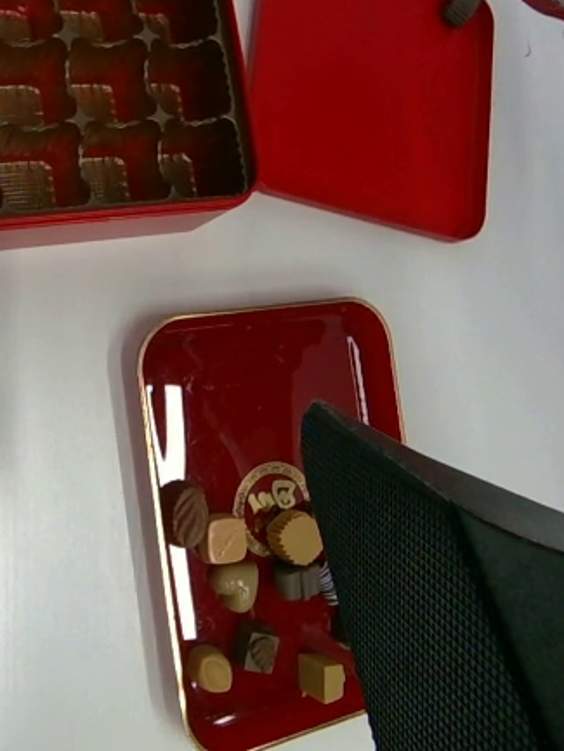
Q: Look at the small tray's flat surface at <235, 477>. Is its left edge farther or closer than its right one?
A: closer
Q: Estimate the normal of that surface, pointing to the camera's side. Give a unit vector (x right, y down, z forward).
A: [0.54, -0.04, -0.84]
